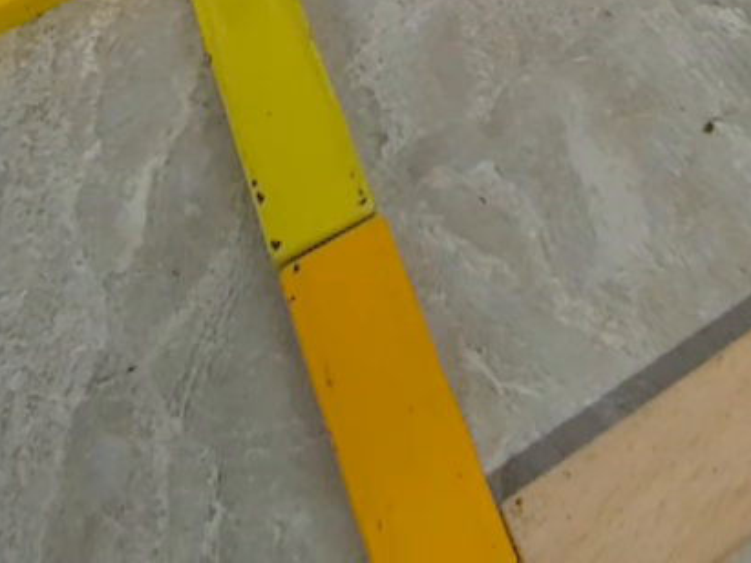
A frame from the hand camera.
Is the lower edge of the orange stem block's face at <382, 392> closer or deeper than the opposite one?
Closer
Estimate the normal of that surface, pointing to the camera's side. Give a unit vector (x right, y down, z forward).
[-0.07, -0.26, -0.96]
